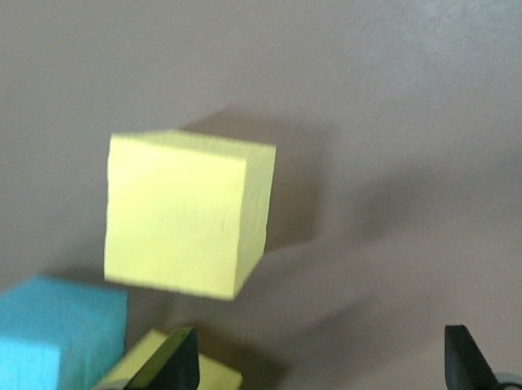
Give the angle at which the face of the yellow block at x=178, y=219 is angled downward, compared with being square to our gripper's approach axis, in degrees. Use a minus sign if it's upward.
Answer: 4
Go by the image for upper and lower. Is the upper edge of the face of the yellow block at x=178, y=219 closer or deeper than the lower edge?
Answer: Closer
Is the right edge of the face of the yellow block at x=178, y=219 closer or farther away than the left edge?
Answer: Closer
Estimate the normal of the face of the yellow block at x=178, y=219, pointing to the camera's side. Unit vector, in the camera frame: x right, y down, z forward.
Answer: [-0.23, 0.22, -0.95]
